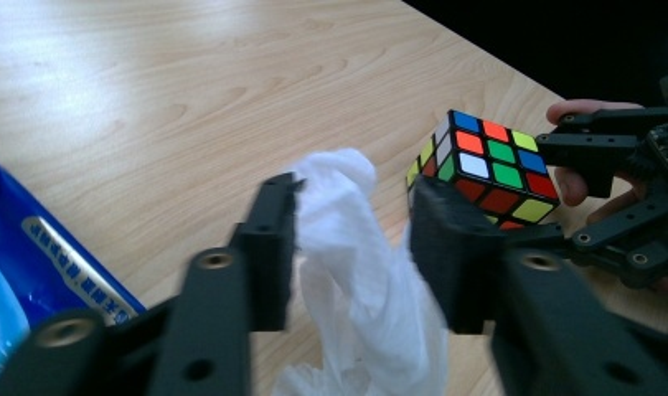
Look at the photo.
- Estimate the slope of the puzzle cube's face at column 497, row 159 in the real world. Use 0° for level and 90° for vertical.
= 7°
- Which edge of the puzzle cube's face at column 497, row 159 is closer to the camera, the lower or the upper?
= the lower edge
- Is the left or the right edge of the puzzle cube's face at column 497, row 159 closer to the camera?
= the left edge
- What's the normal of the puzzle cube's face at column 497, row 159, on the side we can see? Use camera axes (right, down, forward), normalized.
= x=0.29, y=-0.55, z=-0.78
